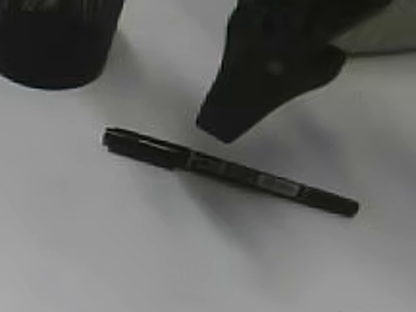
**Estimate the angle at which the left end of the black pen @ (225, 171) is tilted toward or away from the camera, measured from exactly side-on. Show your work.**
Ends: left (104, 136); right (358, 210)
Axis, right to left (right, down, forward): [-0.94, -0.33, -0.07]
Result: toward by 5°

